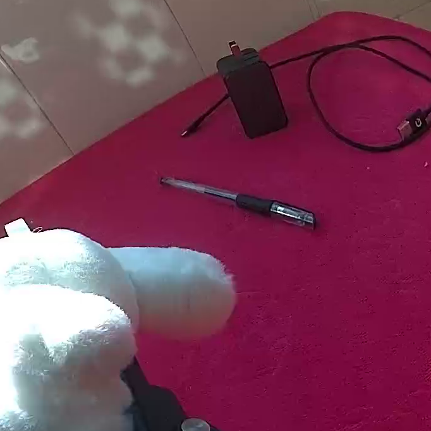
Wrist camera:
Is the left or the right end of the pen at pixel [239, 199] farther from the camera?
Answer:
the left end
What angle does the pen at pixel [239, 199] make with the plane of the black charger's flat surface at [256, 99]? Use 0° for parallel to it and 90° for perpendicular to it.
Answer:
44 degrees
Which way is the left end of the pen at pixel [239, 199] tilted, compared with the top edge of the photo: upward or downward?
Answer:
upward
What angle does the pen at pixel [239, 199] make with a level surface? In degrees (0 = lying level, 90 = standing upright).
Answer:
1 degree
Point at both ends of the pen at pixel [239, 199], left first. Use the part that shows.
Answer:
[160, 179] and [317, 223]
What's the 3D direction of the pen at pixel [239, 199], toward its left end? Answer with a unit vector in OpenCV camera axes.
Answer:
x=-0.75, y=-0.23, z=0.63
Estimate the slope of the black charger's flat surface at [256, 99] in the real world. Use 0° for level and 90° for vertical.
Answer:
88 degrees
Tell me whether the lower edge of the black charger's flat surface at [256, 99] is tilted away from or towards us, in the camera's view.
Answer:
away from us
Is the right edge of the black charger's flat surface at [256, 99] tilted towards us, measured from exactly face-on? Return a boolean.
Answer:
false
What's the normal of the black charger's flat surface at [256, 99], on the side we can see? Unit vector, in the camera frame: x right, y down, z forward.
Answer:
x=0.09, y=0.63, z=-0.77
